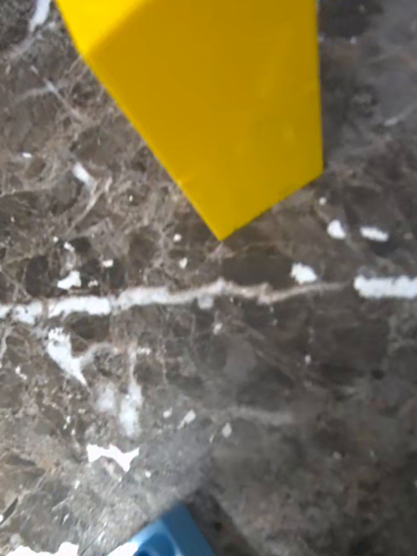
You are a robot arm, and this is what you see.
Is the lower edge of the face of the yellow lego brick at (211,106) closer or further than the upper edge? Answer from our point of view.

further

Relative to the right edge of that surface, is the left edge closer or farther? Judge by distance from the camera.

closer

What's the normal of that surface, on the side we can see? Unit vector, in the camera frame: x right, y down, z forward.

x=0.41, y=0.86, z=-0.31

